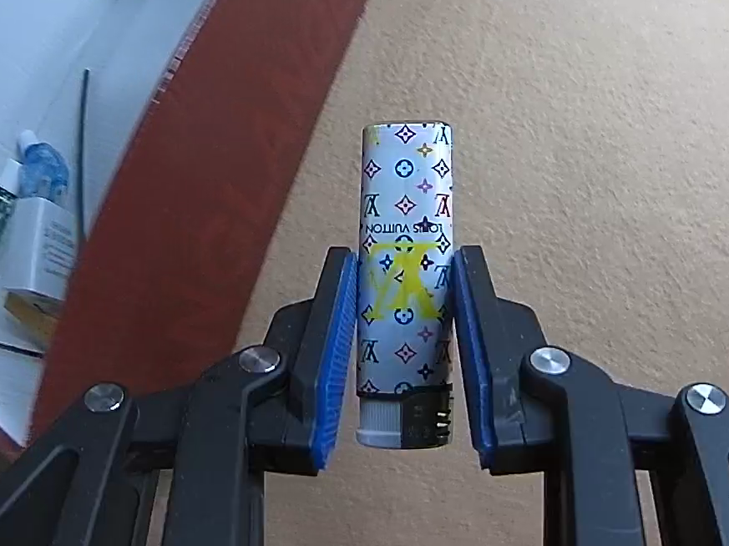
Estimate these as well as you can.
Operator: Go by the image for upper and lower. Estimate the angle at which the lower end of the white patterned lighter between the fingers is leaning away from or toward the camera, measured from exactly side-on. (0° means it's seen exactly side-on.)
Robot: 5° toward the camera
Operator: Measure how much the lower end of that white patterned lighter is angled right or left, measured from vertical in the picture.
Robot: 1° left
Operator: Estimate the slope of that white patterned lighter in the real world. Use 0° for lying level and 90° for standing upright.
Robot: 6°
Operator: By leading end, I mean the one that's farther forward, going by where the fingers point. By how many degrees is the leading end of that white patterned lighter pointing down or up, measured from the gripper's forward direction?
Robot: 53° up
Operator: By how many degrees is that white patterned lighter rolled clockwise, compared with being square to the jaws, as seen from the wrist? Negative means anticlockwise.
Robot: 2
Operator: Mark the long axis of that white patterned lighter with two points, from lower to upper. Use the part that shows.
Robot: (x=401, y=449) and (x=409, y=121)
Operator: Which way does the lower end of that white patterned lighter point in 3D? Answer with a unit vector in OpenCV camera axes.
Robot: [-0.04, 0.99, -0.11]
